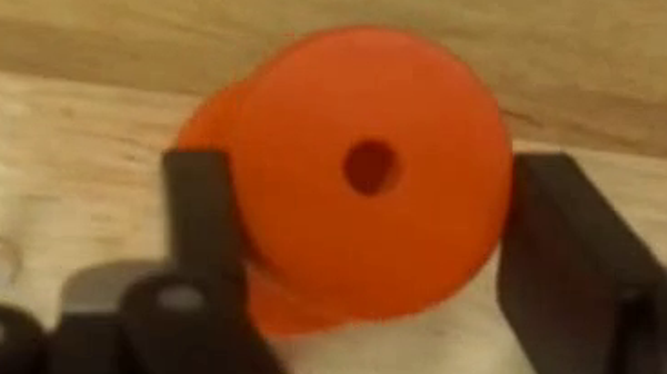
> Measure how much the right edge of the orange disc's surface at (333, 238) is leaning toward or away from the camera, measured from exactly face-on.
away from the camera by 8 degrees
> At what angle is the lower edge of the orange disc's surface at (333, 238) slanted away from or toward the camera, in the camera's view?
toward the camera by 2 degrees
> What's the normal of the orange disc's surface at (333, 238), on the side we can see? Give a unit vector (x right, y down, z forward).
(0.13, -0.07, -0.99)
